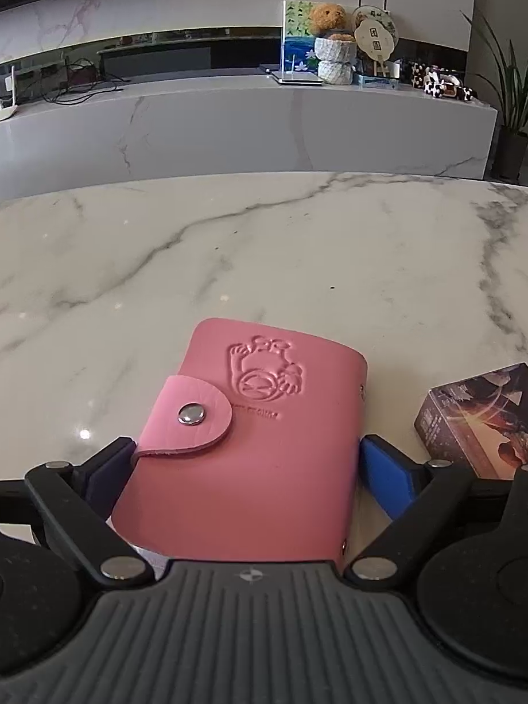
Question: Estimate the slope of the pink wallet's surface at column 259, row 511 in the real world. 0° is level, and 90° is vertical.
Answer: 4°.

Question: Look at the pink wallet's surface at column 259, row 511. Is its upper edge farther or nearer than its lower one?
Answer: Farther.

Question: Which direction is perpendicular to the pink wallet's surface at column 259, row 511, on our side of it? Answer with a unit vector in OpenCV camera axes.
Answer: x=0.06, y=-0.74, z=-0.67

